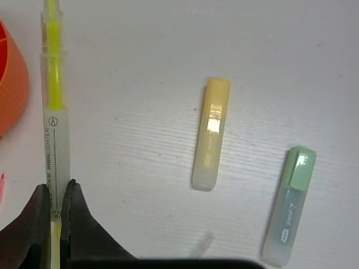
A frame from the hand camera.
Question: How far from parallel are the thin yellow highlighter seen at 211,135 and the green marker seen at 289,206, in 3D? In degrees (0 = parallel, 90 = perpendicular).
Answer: 9 deg

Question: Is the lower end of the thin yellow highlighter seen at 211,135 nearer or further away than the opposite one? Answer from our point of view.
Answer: nearer

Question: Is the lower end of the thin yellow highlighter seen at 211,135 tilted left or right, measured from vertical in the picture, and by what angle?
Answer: left by 8 deg

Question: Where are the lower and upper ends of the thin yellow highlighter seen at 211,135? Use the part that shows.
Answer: 203,190 and 218,78

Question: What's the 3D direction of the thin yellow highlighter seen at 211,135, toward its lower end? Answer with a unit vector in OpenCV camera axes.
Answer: (-0.14, 0.96, -0.25)

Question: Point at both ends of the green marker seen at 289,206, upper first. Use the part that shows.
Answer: 305,147 and 273,265

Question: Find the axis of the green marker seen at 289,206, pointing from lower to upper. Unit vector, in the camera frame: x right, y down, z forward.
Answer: (0.29, -0.92, 0.27)

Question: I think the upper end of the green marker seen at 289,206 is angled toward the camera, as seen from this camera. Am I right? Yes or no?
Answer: no

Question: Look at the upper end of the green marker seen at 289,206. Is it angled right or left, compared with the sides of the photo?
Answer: right

